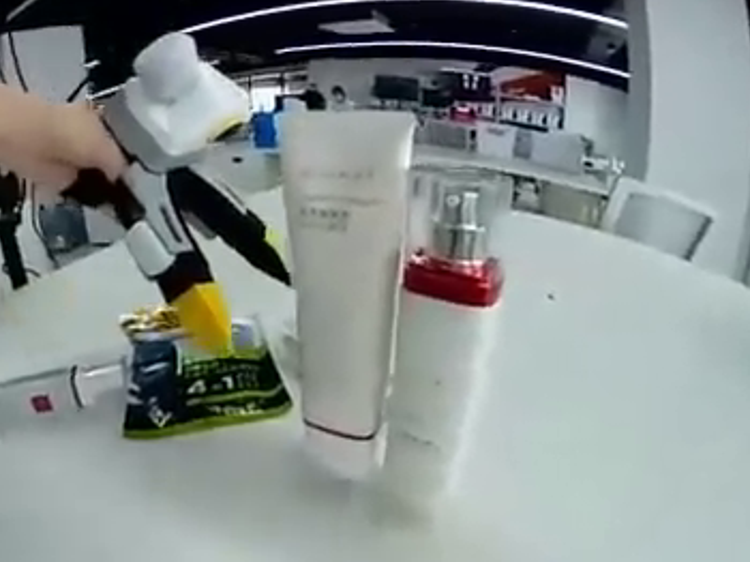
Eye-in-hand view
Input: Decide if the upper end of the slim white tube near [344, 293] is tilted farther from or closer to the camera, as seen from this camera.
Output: Closer
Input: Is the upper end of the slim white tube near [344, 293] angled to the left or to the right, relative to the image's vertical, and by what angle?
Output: 0 degrees
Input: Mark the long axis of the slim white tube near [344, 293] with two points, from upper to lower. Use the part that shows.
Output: [340, 111] and [340, 476]
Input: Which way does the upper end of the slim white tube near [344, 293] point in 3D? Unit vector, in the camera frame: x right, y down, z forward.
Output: [0.03, -0.96, -0.28]
